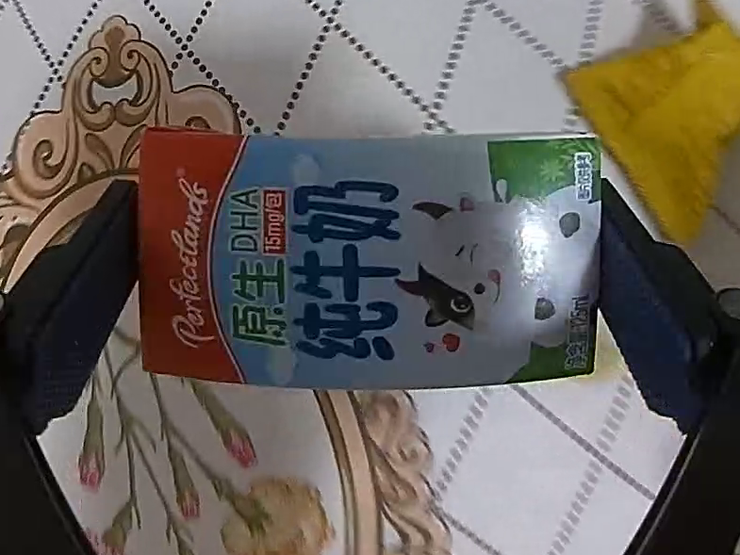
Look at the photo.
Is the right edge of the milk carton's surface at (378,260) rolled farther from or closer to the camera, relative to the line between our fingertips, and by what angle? closer by 2 degrees
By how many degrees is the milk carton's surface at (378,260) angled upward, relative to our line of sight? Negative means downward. -6
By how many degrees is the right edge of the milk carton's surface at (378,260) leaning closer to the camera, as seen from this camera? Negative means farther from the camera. -1
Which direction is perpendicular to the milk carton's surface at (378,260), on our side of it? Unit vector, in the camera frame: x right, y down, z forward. x=0.00, y=0.14, z=-0.99
